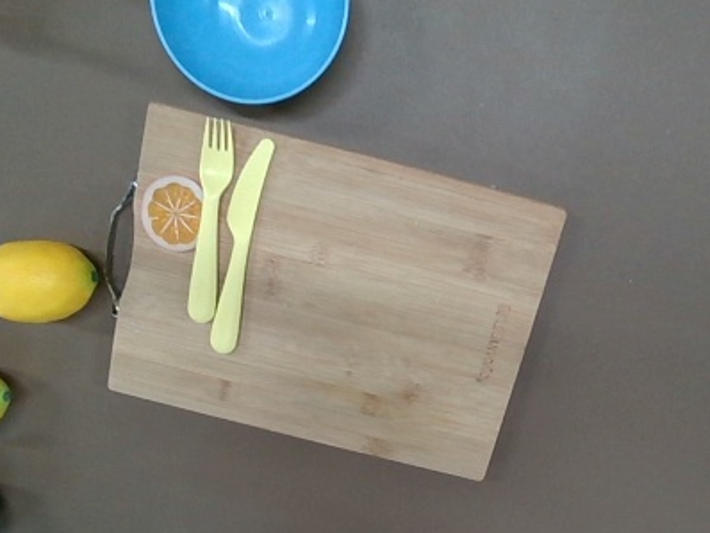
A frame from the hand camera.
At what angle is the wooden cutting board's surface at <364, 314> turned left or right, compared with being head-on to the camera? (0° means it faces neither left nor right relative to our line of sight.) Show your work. Normal (right, down, forward): [-0.08, 0.15, -0.99]
Result: 4° left
